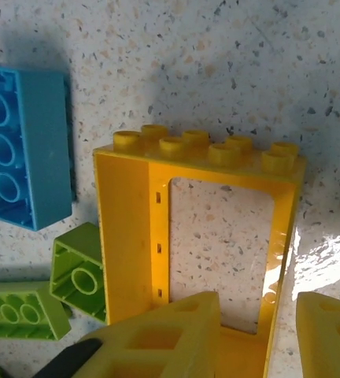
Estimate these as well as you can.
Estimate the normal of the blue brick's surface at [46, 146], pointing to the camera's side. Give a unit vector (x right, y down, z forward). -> x=0.86, y=0.23, z=-0.46
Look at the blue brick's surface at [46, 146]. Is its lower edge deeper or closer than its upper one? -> deeper
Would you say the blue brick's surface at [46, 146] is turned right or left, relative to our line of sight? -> right
